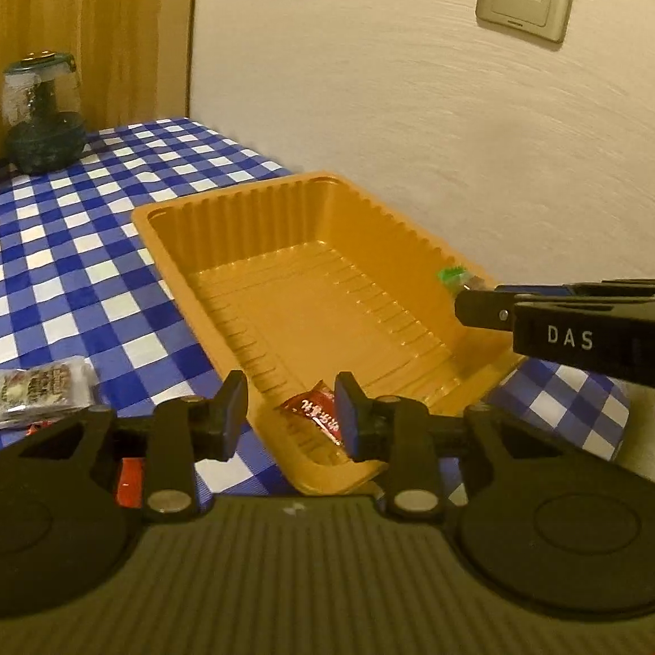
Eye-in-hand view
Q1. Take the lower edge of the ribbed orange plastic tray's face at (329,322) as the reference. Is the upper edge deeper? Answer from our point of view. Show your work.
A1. Normal (right, down, forward): (0.14, -0.71, -0.69)
Result: yes

